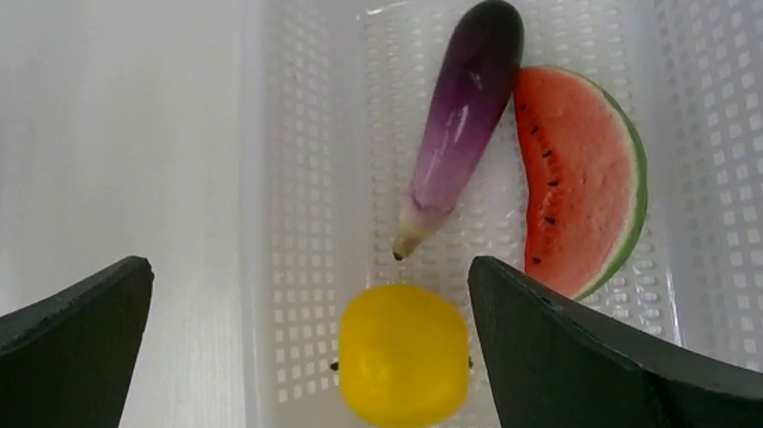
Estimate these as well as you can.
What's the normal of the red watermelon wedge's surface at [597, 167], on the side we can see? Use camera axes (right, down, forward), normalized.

(-0.51, -0.09, -0.86)

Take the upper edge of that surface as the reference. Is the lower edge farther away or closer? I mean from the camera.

Closer

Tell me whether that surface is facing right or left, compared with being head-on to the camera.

Left

